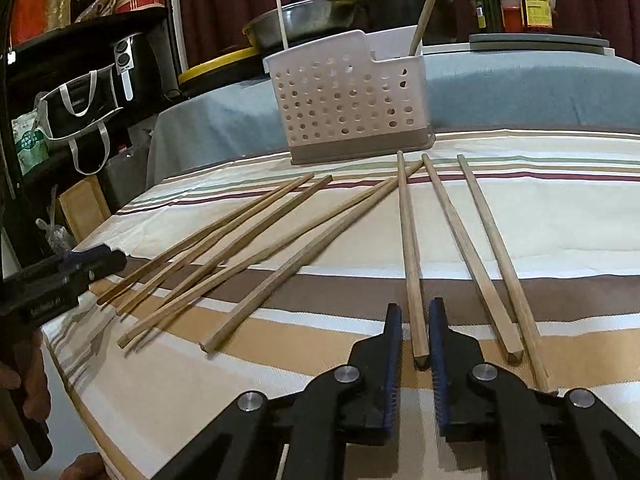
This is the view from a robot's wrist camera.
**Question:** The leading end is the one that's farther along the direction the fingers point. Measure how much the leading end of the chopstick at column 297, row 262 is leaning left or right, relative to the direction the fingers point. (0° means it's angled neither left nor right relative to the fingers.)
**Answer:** 28 degrees right

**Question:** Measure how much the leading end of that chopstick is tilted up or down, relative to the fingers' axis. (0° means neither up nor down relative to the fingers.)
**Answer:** 20 degrees up

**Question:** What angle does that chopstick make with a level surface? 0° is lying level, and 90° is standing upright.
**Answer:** 1 degree

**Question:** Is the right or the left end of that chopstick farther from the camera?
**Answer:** The right end

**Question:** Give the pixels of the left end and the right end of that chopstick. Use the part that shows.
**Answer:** column 202, row 349 and column 399, row 179

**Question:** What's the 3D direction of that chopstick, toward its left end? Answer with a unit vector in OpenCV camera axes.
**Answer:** x=-0.64, y=0.52, z=-0.56

